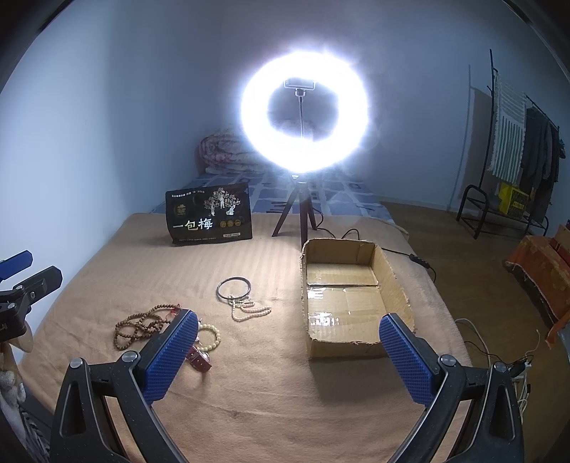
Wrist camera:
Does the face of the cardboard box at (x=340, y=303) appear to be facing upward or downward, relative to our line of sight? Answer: Up
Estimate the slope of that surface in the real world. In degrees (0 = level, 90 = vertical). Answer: 1 degree
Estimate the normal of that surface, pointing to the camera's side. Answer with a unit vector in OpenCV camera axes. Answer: x=0.02, y=-0.87, z=-0.50
